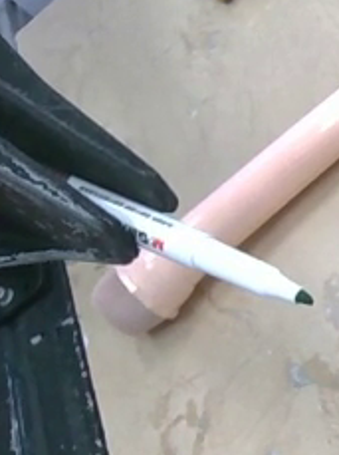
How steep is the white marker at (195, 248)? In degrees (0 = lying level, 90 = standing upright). 25°
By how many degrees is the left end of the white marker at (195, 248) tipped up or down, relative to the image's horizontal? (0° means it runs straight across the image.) 26° up
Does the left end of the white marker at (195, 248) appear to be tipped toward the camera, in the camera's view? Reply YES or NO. NO
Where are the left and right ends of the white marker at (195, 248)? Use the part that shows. (66, 185) and (311, 304)
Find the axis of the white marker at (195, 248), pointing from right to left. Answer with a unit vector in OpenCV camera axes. x=-0.78, y=-0.37, z=0.50
